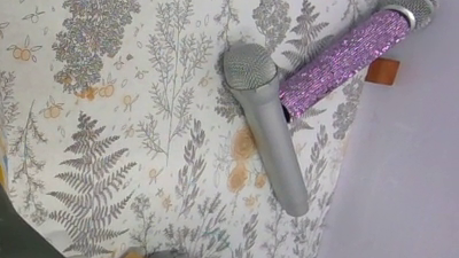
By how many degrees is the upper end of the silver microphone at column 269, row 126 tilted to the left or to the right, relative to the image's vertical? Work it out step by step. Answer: Ends: upper column 240, row 42; lower column 298, row 215
Result: 19° to the left
